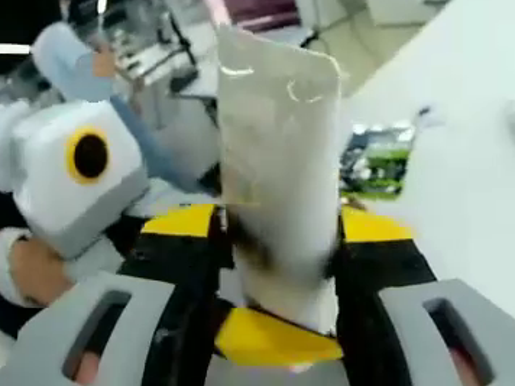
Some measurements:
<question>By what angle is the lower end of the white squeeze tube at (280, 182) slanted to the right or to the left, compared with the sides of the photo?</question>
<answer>5° right</answer>
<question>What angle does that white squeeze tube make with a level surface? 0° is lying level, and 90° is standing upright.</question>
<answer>65°</answer>
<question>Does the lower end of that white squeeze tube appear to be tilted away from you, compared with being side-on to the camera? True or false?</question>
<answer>true</answer>
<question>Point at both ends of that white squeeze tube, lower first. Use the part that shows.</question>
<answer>(295, 336) and (267, 23)</answer>
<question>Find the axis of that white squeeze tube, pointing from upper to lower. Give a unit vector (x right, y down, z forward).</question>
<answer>(0.10, 0.91, 0.41)</answer>
